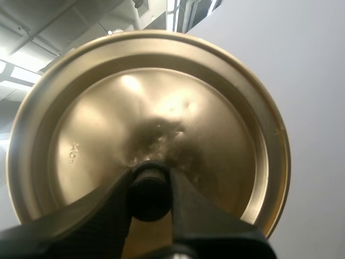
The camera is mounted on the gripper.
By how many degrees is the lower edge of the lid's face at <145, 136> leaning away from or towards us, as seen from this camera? 5 degrees away
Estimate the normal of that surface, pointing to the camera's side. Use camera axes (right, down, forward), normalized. x=0.03, y=0.05, z=-1.00
